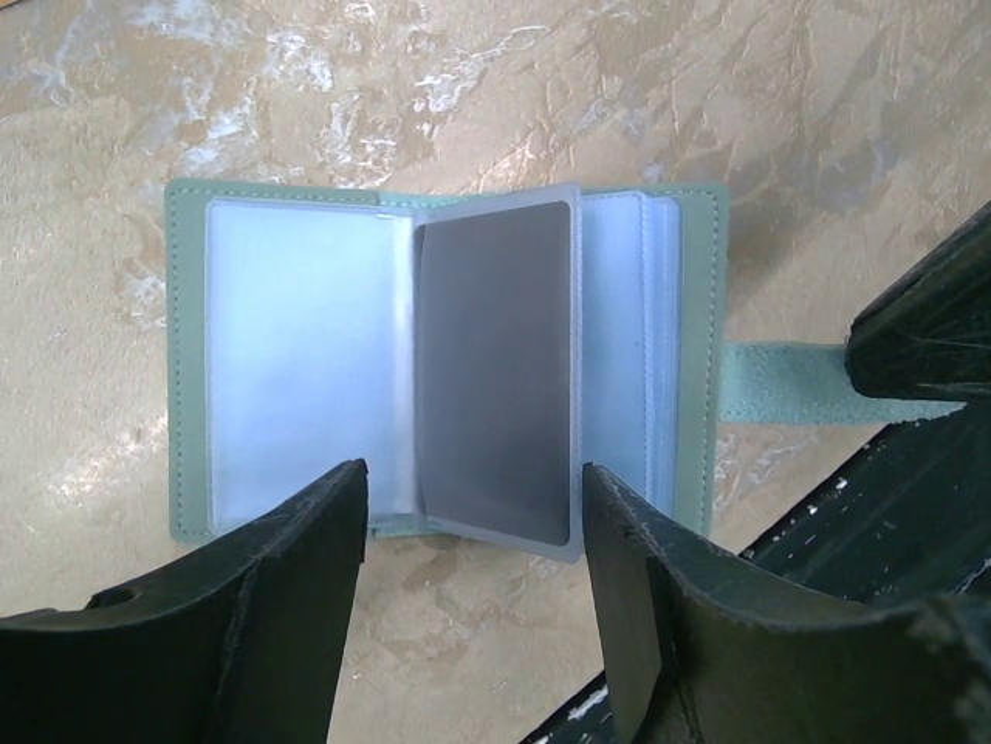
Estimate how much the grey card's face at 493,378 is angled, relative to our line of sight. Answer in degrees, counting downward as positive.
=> 2
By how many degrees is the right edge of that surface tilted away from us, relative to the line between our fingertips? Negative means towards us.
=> -43
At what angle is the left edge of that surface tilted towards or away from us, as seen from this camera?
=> 43° away
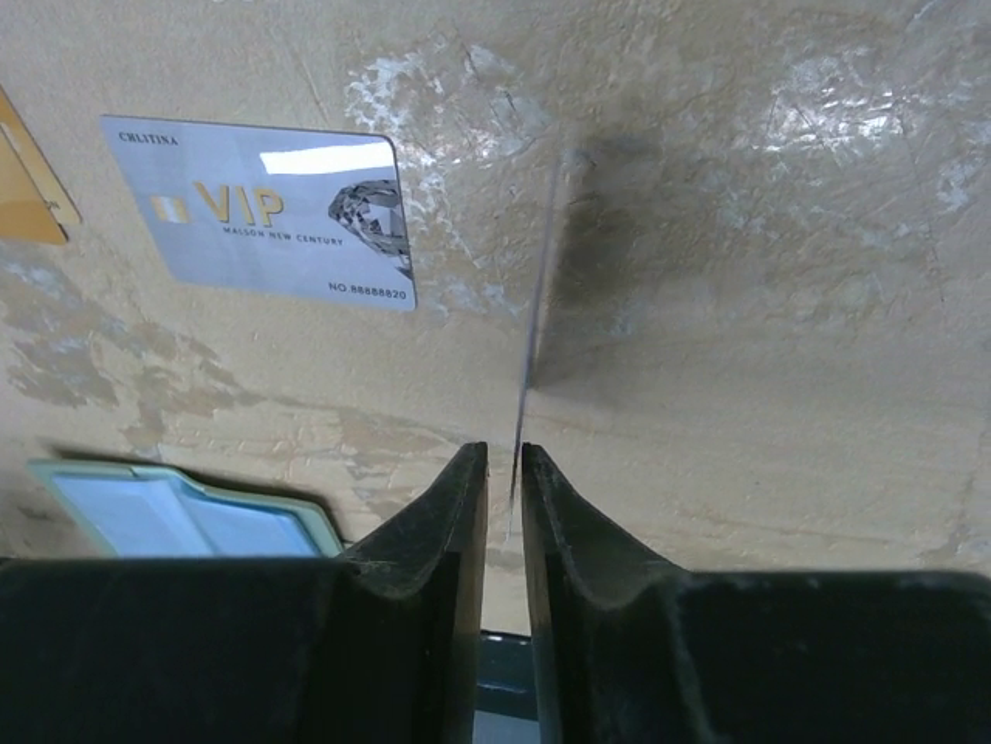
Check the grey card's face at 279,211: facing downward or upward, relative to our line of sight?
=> Down
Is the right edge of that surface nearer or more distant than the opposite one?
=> Nearer
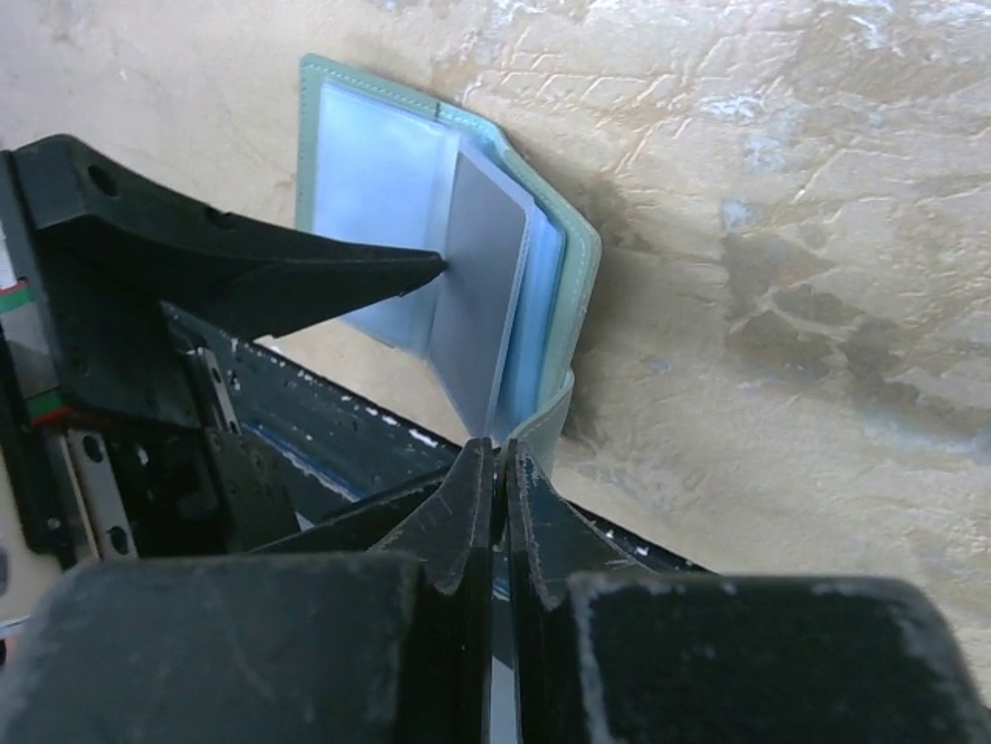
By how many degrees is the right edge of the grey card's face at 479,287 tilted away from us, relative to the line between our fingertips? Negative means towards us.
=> -64
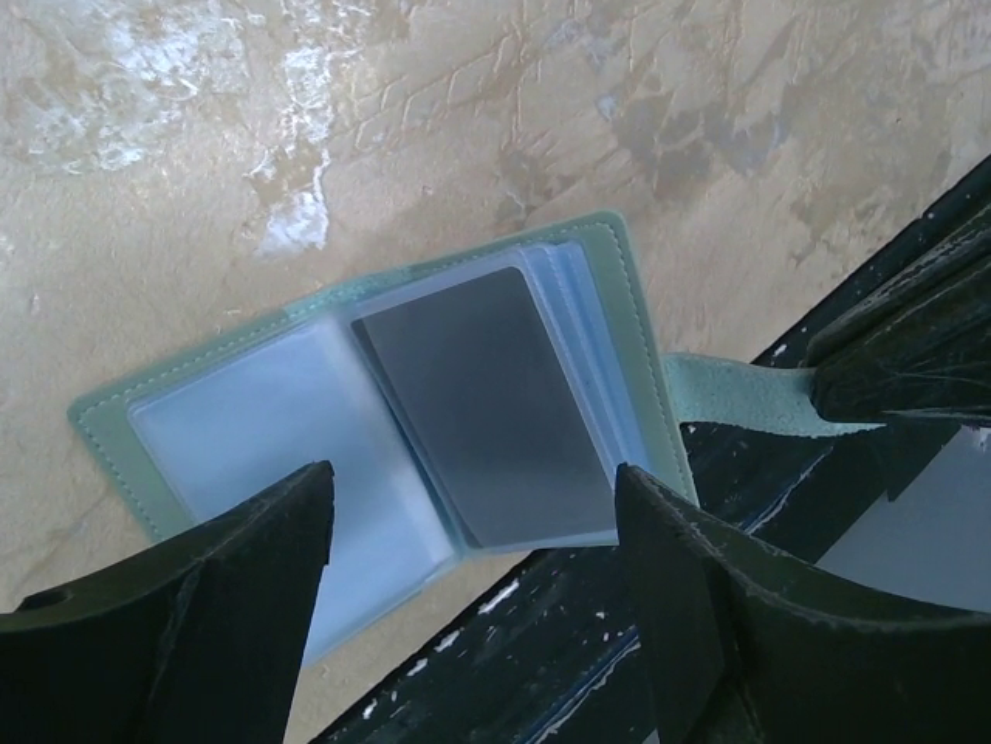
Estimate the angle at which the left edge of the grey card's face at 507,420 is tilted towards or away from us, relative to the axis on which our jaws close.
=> 15° away
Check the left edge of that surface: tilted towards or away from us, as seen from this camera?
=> Away
